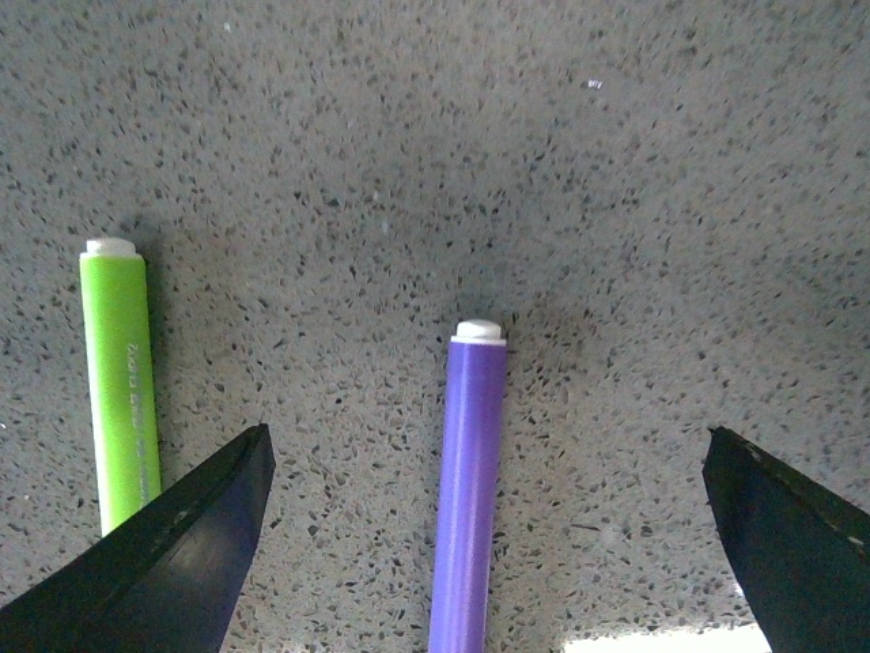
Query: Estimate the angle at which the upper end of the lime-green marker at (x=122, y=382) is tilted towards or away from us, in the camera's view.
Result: Towards by 4 deg
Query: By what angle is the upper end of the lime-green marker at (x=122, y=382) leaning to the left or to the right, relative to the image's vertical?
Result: Left by 5 deg
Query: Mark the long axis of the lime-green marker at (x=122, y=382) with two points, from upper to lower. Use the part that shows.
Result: (x=110, y=238) and (x=136, y=528)
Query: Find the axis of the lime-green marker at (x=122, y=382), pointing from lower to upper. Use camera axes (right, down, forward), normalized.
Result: (-0.07, -1.00, -0.01)
